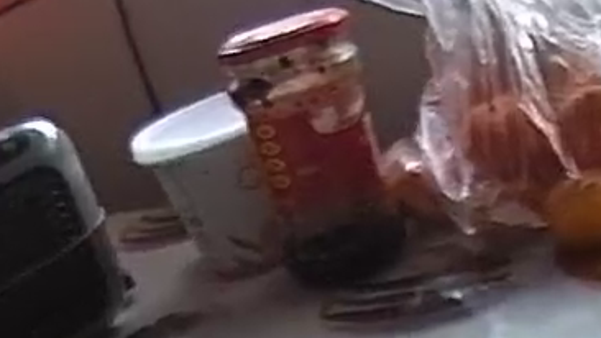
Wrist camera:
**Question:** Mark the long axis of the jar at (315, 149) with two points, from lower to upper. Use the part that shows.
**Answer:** (356, 280) and (276, 19)

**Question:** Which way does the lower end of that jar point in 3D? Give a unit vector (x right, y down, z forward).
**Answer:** (0.30, 0.92, 0.25)

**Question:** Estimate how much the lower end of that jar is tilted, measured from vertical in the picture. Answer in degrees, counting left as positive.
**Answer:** -17

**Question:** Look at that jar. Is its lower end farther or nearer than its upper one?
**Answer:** farther

